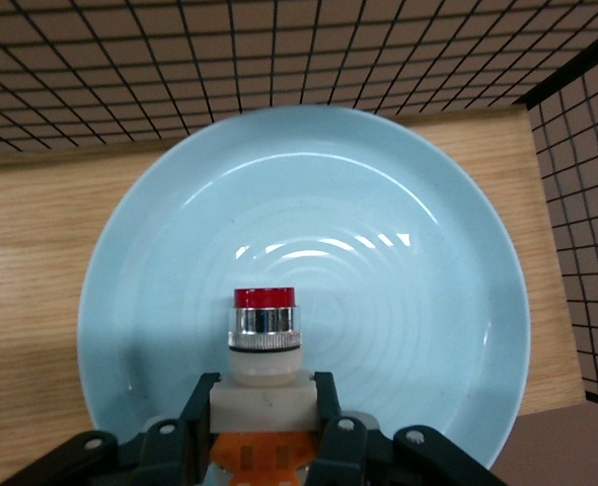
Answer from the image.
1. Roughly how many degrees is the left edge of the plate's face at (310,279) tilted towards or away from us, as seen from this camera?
13° towards
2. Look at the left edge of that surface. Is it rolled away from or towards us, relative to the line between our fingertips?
towards
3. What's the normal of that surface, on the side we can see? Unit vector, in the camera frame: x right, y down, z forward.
(0.19, -0.11, -0.98)
